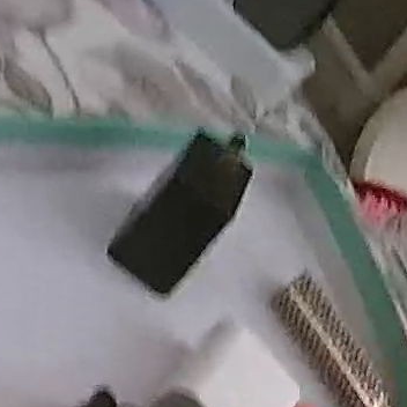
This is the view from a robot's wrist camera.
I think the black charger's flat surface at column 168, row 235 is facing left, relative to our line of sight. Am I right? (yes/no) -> yes
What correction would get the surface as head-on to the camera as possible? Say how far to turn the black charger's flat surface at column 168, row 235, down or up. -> turn it up by 34°
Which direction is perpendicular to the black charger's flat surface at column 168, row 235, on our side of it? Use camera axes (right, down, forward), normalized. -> x=-0.22, y=0.51, z=-0.83
